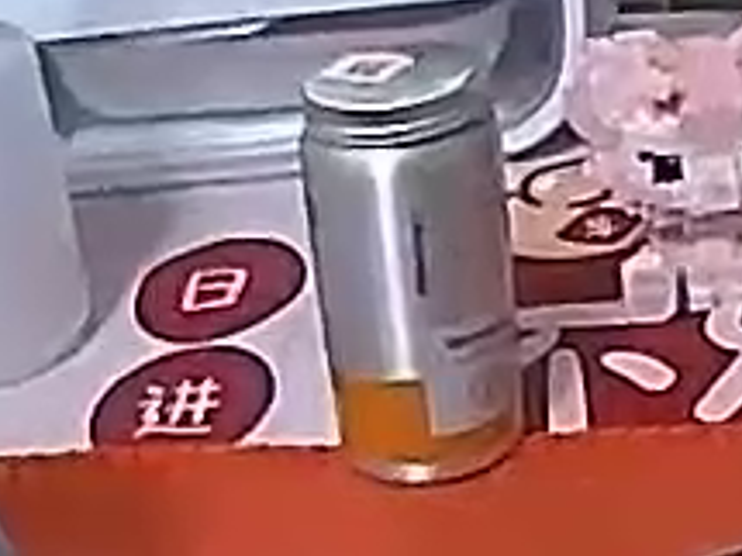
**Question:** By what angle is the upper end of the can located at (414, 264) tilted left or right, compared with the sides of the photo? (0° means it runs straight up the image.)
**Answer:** 6 degrees left

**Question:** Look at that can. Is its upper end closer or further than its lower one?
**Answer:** closer

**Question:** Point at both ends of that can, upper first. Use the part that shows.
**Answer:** (394, 45) and (436, 483)

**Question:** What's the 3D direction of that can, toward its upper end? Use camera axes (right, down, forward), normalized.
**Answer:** x=-0.11, y=-0.91, z=-0.40

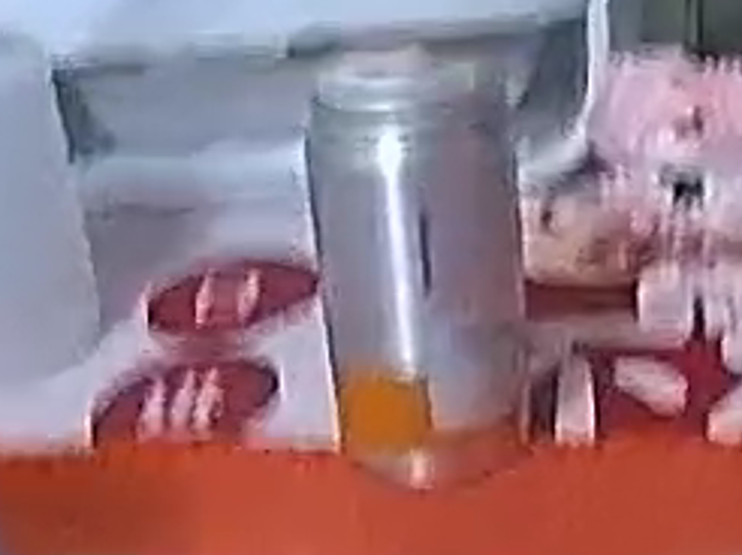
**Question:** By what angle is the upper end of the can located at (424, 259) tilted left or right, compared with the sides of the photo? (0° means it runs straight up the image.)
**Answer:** 2 degrees left

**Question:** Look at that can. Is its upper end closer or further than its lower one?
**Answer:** closer

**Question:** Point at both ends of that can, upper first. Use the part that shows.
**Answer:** (418, 43) and (432, 477)

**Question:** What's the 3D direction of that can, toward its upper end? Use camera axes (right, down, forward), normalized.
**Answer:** x=-0.05, y=-0.95, z=-0.30

